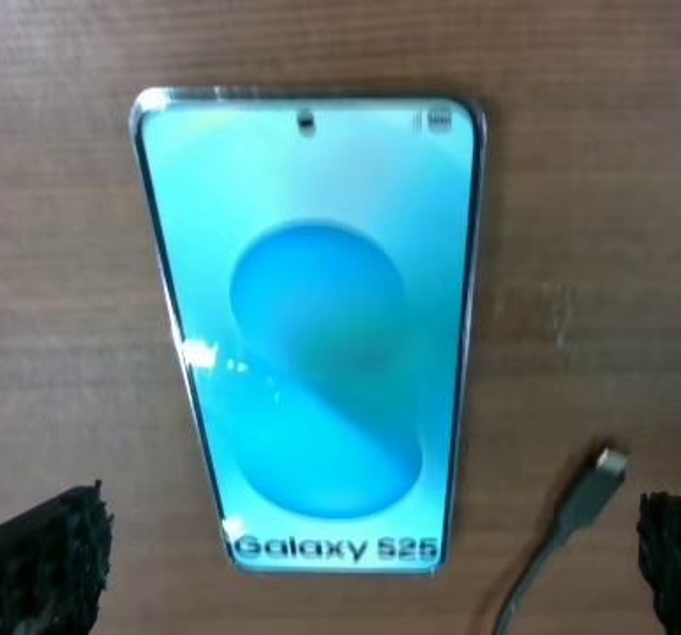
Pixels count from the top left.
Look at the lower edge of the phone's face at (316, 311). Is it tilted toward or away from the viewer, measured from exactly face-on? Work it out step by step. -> Normal (right, down, forward): [-0.08, 0.51, -0.86]
Result: away
